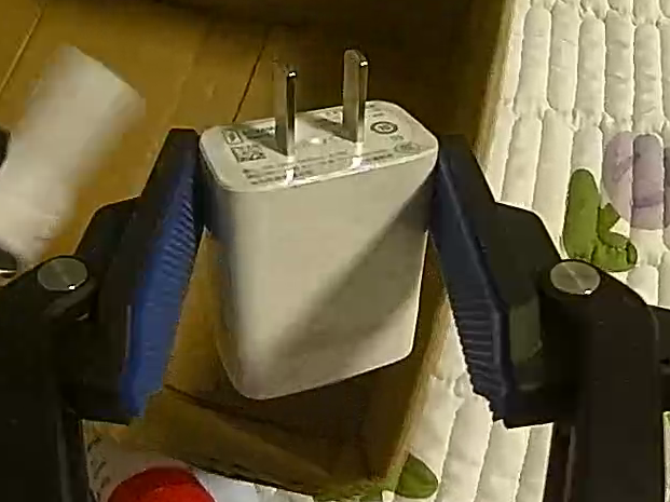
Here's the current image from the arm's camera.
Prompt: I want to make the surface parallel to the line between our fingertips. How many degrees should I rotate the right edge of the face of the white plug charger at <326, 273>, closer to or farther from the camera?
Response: Turn it 15° closer to the camera.

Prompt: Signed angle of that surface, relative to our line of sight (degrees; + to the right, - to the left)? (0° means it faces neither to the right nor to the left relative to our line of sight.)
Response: 19

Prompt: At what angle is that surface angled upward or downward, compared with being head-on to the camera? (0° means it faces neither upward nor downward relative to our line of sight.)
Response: 36° downward.

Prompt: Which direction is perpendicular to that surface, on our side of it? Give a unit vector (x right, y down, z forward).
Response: x=0.28, y=0.53, z=-0.80

